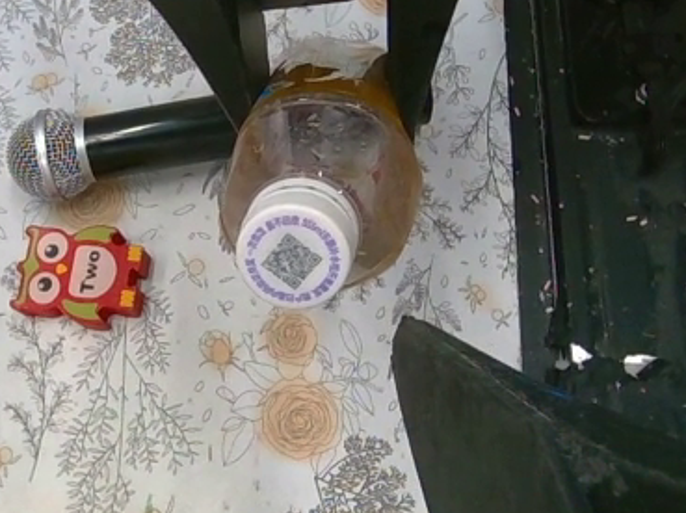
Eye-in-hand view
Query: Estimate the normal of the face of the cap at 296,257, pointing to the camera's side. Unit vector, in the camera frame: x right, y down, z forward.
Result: [-0.07, 0.41, -0.91]
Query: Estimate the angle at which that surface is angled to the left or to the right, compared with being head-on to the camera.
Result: To the left by 8°.
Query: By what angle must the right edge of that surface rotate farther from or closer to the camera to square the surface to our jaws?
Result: Turn it farther from the camera by 14°.
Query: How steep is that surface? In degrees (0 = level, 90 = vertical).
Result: 42°.
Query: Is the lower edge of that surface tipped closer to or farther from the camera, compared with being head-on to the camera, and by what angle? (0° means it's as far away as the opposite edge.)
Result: Farther from the camera by 24°.
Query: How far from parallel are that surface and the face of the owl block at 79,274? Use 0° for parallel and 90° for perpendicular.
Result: 41°.
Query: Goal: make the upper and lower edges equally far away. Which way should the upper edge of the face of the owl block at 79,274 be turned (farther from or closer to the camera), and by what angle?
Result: Turn it closer to the camera by 16°.
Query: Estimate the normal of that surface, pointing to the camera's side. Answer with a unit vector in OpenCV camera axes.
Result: [0.03, -0.29, -0.96]
